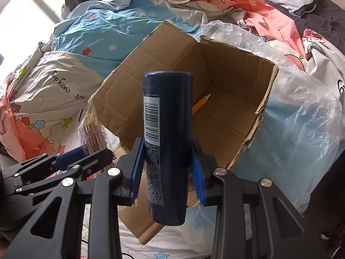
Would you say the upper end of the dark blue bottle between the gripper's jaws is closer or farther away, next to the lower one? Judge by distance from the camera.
Closer
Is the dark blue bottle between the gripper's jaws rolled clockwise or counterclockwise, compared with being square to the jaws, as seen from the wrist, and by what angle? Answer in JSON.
{"direction": "counterclockwise", "degrees": 1}
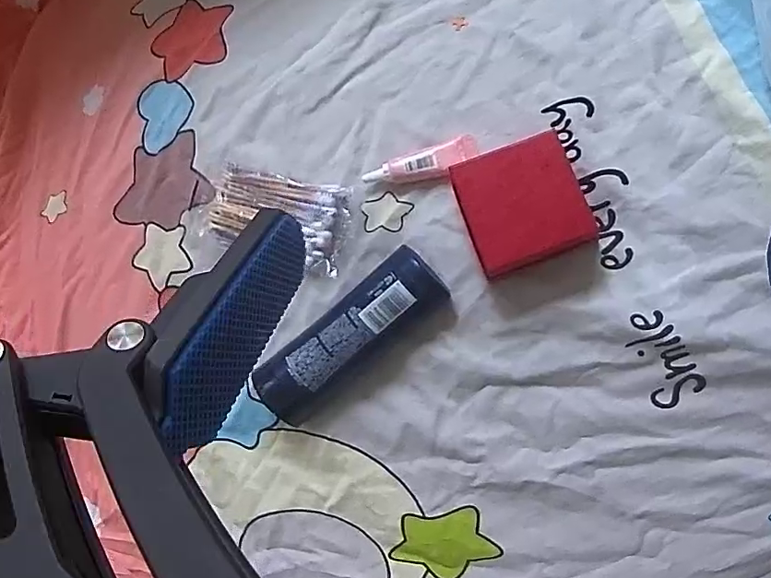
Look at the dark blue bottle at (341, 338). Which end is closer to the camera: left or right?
Right
